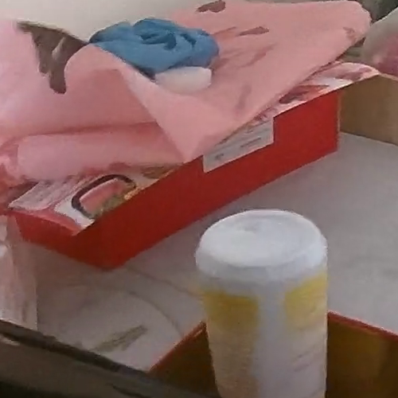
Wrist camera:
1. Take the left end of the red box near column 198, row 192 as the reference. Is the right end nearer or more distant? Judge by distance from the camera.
more distant
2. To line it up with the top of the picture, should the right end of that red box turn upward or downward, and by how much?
turn it 28 degrees downward
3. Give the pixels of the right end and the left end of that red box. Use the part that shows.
column 355, row 121 and column 50, row 280
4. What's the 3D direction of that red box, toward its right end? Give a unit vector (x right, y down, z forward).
x=0.73, y=-0.40, z=0.55
